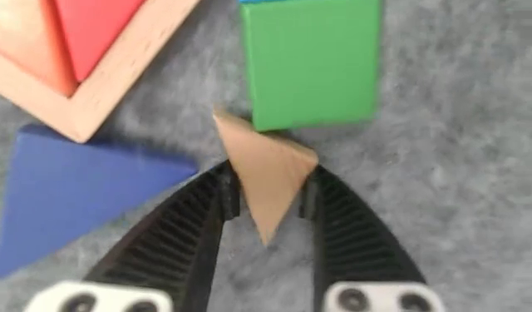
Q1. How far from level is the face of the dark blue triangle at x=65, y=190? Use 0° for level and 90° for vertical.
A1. 4 degrees

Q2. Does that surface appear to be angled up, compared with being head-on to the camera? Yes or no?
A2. No

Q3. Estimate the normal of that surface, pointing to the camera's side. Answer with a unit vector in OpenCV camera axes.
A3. [0.15, 0.48, -0.86]

